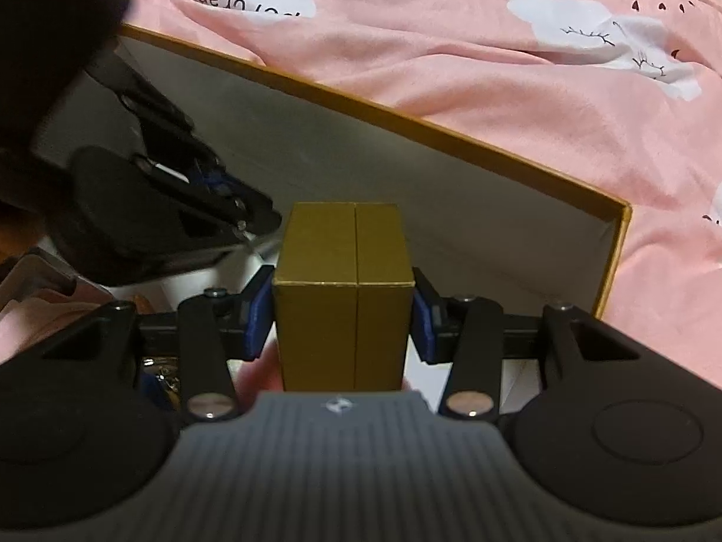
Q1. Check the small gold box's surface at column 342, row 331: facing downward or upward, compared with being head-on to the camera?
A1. Down.

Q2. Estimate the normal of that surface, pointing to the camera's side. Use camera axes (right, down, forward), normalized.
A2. [0.02, 0.56, -0.83]

